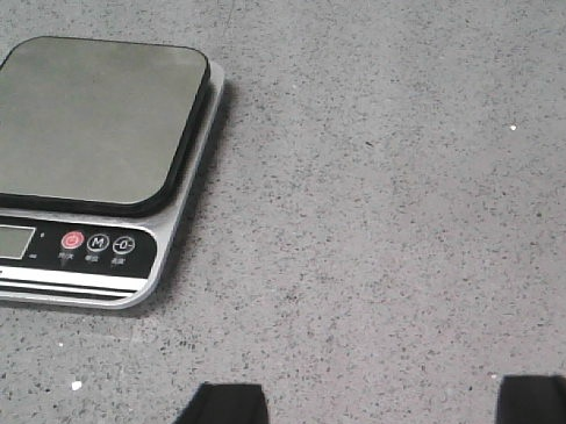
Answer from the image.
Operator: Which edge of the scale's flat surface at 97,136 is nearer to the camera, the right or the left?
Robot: Right.
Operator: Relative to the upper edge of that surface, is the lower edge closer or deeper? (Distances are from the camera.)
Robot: Closer.
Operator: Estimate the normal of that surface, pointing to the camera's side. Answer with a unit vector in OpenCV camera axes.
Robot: (-0.09, -0.61, -0.79)
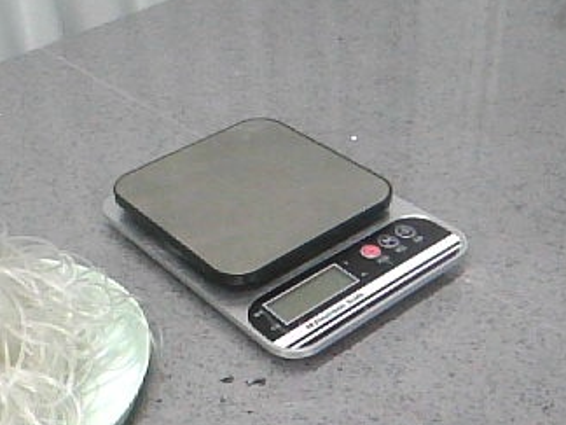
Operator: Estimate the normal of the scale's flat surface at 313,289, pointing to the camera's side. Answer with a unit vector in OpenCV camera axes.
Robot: (0.02, -0.78, -0.63)
